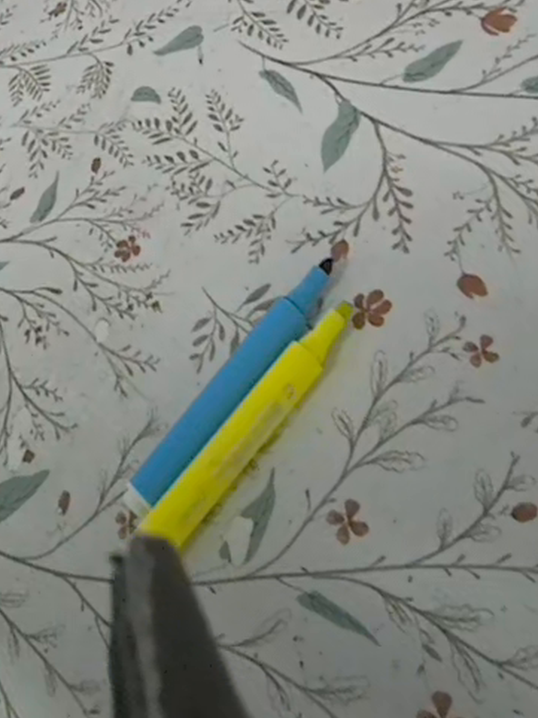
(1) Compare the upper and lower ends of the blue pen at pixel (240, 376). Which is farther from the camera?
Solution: Upper
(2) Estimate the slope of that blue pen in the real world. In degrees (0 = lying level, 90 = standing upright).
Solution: 3°
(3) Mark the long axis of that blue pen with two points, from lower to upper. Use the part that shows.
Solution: (137, 494) and (339, 260)
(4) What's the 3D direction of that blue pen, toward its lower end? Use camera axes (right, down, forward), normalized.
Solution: [-0.67, 0.71, -0.21]
